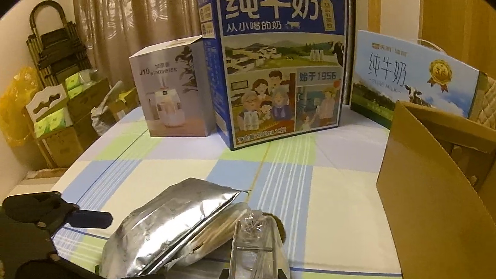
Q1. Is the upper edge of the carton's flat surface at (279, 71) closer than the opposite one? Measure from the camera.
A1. yes

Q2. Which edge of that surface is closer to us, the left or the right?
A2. left

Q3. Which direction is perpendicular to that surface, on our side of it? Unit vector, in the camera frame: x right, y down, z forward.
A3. (0.35, 0.42, -0.84)

